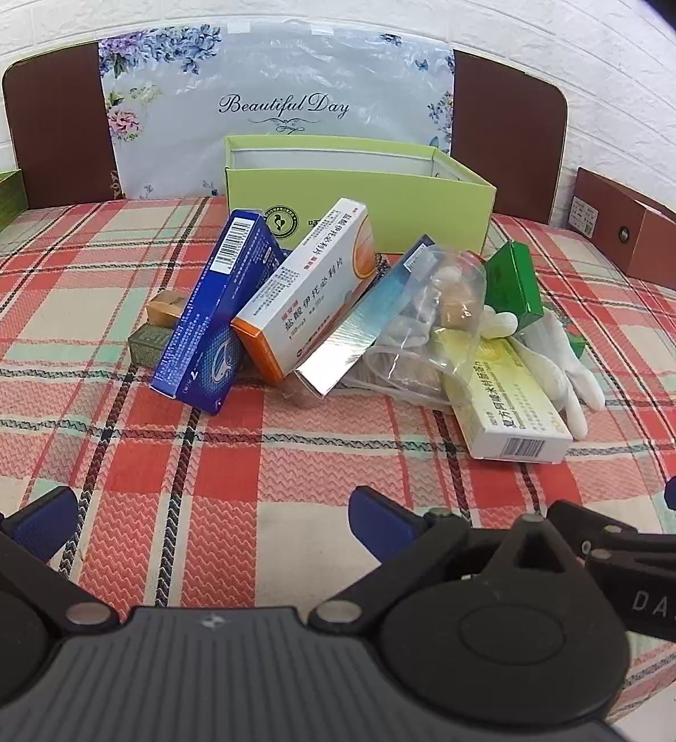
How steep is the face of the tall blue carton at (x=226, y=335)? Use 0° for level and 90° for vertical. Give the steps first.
Normal (right, down, forward): (0.91, 0.34, -0.23)
Up: (0.14, -0.74, -0.65)
Result: 89 degrees.
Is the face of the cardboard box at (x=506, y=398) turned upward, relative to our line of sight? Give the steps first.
Normal (right, down, forward): (0.16, -0.85, -0.51)
Result: Yes.
